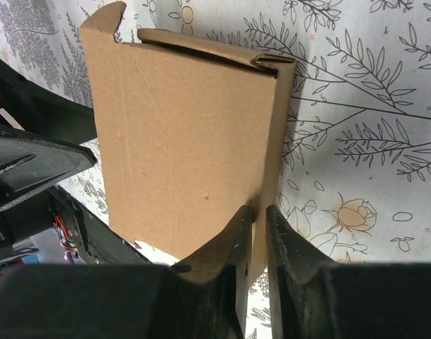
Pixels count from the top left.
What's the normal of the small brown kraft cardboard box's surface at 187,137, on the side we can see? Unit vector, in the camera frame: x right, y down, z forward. (-0.54, 0.39, -0.74)
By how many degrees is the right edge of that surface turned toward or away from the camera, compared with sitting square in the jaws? Toward by 25°
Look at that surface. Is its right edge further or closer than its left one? Closer
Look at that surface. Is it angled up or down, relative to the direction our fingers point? Up
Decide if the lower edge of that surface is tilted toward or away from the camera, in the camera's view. Away
